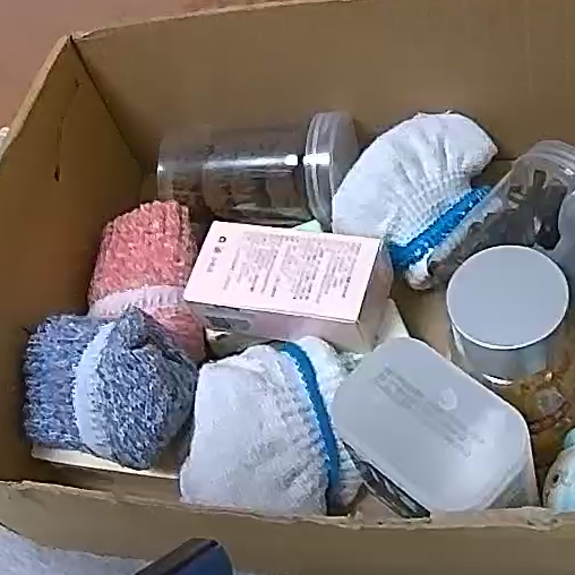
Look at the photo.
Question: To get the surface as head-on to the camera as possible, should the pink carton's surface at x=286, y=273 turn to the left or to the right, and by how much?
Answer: Turn it to the right by 19°.

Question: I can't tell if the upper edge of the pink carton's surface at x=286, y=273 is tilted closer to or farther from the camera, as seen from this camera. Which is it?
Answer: Farther from the camera.

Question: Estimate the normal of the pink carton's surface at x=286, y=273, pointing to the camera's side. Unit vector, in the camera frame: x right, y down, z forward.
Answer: [-0.29, -0.50, -0.81]

